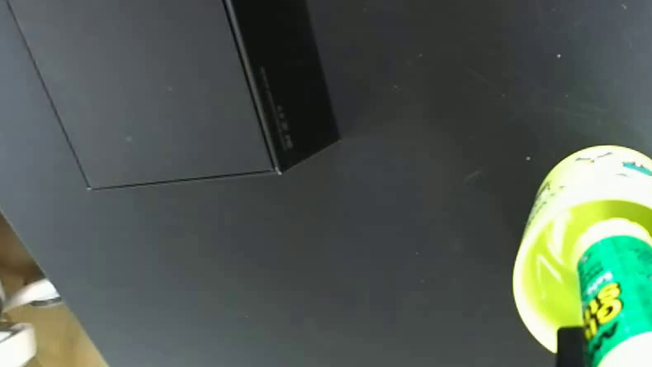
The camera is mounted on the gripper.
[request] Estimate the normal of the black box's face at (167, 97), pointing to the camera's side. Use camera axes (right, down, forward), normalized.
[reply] (-0.39, 0.29, -0.88)
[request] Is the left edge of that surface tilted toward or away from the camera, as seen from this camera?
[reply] Away from the camera
